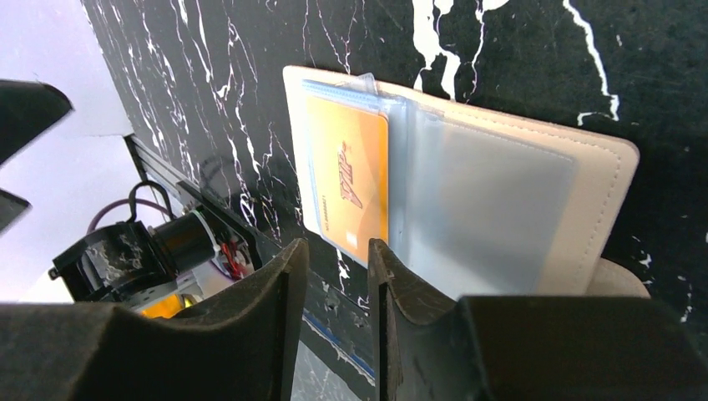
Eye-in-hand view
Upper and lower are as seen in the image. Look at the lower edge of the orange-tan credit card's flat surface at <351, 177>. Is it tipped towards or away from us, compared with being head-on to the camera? Away from us.
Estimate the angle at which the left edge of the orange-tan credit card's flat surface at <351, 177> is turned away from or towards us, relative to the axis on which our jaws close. 47° away from us.
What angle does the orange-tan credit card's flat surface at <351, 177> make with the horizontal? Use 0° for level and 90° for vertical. 0°.
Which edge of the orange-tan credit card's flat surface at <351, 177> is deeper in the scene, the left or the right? The left edge.
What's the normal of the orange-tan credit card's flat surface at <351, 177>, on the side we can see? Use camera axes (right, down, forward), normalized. [-0.73, 0.39, -0.56]
